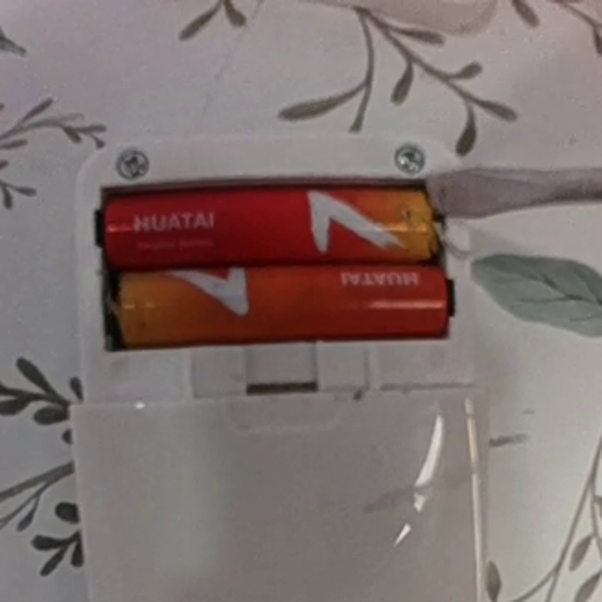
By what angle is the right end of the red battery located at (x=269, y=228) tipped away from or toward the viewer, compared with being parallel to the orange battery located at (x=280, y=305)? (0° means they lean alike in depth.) 0°.
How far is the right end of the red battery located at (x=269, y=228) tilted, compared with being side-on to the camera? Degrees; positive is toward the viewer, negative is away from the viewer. -3
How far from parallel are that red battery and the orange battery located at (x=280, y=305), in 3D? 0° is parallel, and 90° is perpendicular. 1°.
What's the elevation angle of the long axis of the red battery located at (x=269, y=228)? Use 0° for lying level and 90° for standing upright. 3°.
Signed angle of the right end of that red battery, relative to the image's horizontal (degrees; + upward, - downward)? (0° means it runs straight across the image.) 1
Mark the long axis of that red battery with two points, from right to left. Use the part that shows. (x=437, y=229) and (x=101, y=235)
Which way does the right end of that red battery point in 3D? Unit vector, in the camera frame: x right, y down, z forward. x=1.00, y=-0.02, z=0.09
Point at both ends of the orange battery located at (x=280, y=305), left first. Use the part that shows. (x=110, y=314) and (x=450, y=301)
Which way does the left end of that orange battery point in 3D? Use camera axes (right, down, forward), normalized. x=-1.00, y=0.03, z=-0.09
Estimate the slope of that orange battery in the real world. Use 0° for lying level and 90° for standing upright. 3°.
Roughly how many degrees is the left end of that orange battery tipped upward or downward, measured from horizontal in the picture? 2° downward.
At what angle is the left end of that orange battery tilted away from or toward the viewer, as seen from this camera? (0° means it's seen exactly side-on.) 4° toward the viewer.
